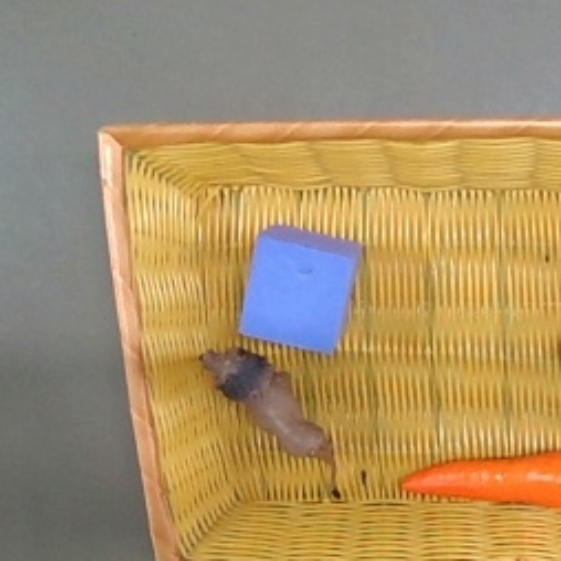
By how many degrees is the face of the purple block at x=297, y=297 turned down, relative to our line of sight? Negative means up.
6
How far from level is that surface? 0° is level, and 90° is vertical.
2 degrees
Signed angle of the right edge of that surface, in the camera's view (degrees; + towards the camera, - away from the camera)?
12
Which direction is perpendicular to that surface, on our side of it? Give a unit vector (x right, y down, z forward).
(-0.22, 0.08, -0.97)
